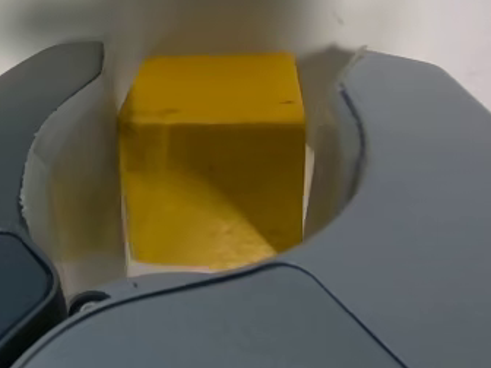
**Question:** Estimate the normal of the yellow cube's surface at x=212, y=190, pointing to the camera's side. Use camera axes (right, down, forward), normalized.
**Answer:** (0.03, 0.43, -0.90)

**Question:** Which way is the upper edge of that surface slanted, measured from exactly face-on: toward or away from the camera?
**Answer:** toward the camera

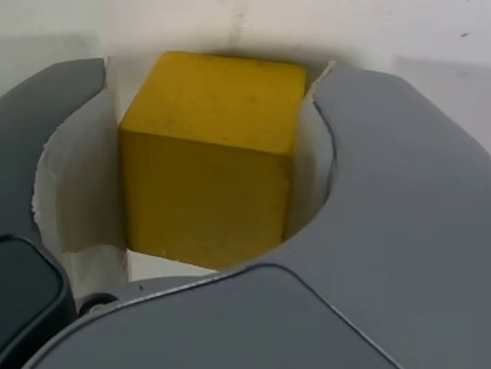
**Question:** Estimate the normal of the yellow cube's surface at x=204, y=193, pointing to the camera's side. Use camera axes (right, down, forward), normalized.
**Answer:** (-0.12, 0.54, -0.84)

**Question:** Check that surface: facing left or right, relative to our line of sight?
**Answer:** left

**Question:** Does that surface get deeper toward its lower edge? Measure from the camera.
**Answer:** yes

